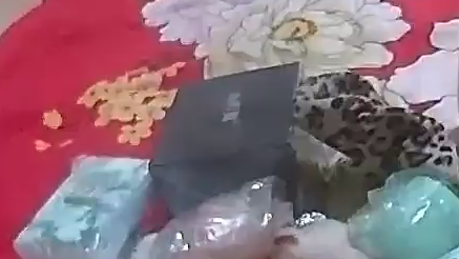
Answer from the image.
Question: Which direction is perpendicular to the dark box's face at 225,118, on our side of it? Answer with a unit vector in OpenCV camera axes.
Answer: (-0.31, -0.78, -0.55)

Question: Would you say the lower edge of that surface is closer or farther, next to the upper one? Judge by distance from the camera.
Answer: closer

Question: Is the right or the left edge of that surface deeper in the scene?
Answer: left

